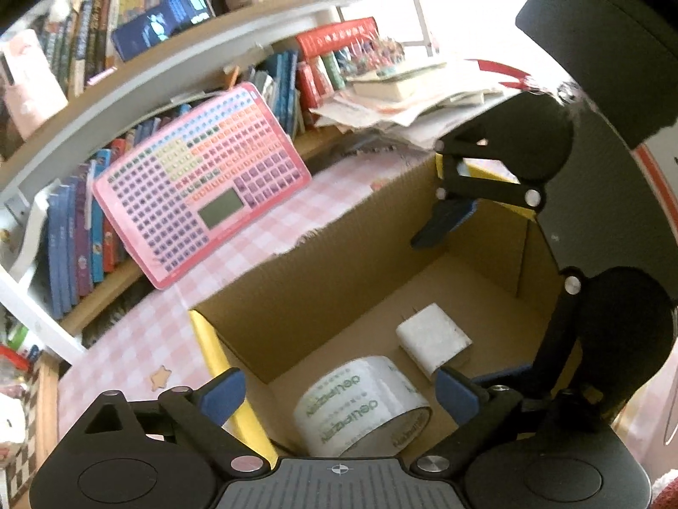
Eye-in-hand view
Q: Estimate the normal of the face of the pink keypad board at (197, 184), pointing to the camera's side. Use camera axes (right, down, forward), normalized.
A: [0.43, 0.06, -0.90]
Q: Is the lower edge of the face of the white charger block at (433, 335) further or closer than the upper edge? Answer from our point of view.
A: closer
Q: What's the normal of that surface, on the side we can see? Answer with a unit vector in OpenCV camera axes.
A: [-0.26, -0.73, -0.64]
